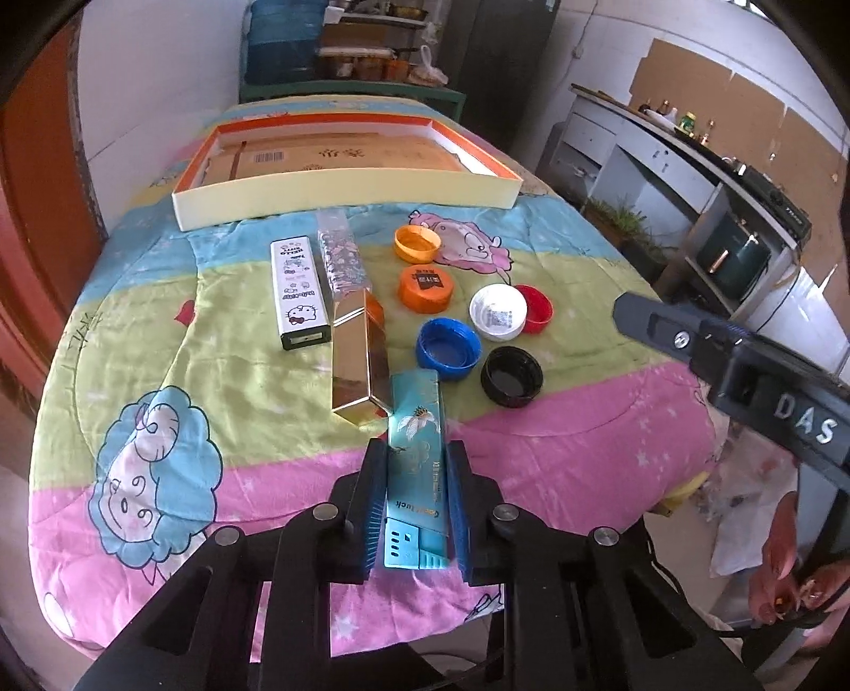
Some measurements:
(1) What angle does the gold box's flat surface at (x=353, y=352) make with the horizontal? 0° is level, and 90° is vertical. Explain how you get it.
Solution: Normal (right, down, forward): (-0.38, -0.50, -0.78)
Up: (0.20, -0.62, -0.76)
Result: 34 deg
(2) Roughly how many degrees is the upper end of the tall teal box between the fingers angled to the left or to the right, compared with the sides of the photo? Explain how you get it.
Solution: Ends: upper (x=418, y=369); lower (x=417, y=569)
Result: 0 deg
